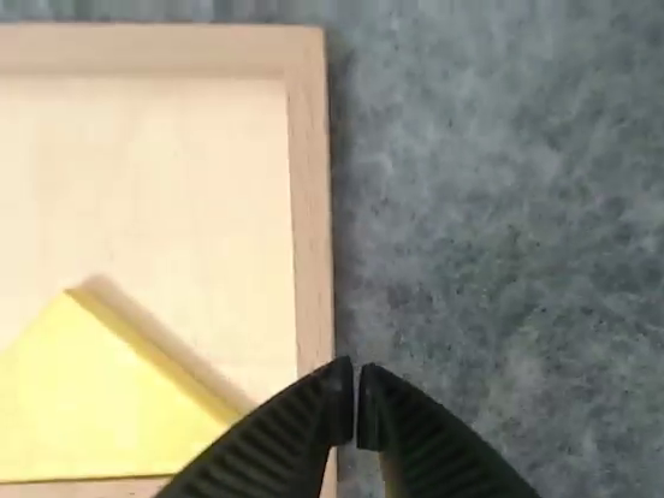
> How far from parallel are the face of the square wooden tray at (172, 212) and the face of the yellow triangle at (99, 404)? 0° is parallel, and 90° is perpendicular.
1 deg
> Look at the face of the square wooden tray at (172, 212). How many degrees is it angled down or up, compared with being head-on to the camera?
down by 1 deg
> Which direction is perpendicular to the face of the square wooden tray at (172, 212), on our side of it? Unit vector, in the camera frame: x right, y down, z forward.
[-0.04, 0.07, -1.00]
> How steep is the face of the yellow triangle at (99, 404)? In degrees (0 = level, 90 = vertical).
1 deg
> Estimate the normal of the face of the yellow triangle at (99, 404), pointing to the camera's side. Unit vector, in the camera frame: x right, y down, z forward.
[-0.04, 0.06, -1.00]
